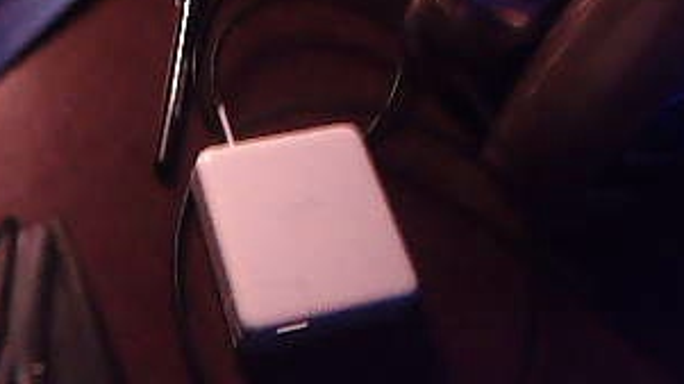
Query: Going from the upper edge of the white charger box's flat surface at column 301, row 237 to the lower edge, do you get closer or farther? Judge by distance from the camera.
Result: Closer
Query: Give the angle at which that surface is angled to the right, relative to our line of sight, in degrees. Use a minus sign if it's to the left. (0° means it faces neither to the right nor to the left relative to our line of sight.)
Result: 14
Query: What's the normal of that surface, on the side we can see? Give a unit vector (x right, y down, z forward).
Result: [0.26, -0.39, -0.88]
